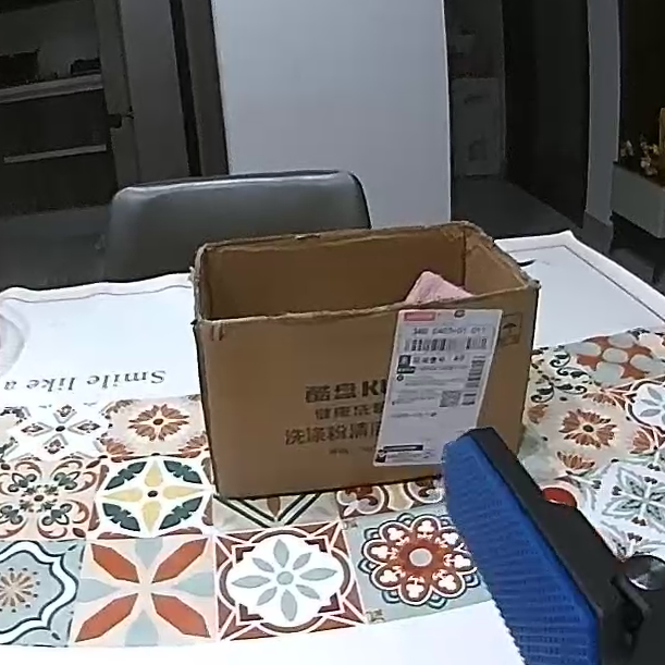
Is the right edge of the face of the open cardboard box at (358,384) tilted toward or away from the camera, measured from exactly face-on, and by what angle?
away from the camera by 12°
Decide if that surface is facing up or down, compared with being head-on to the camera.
down
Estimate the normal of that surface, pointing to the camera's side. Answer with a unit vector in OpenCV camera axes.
(0.15, 0.47, -0.87)
